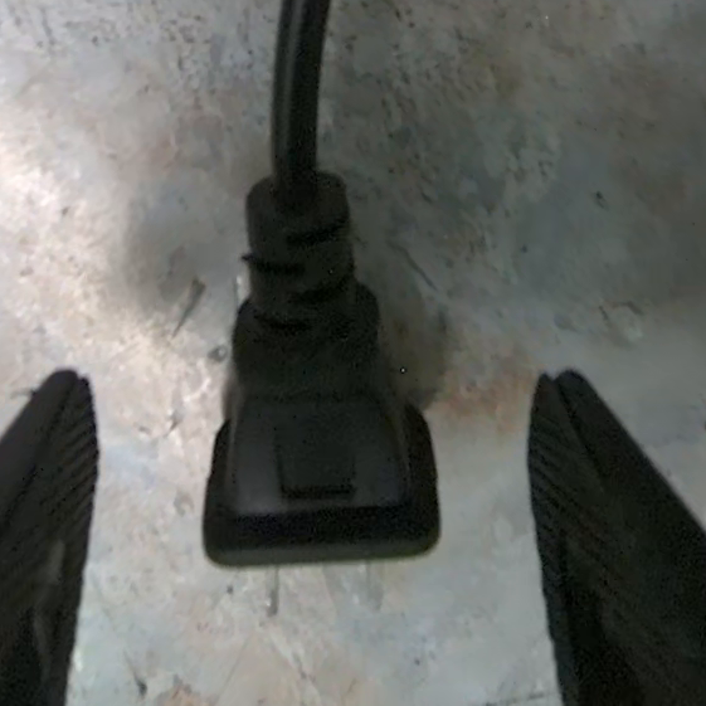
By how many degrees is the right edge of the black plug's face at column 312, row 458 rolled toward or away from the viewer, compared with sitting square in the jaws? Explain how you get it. Normal (right, down, forward): x=0.03, y=0.36, z=-0.93
Line between the fingertips: x=1.00, y=0.00, z=0.06
Result: 1° toward
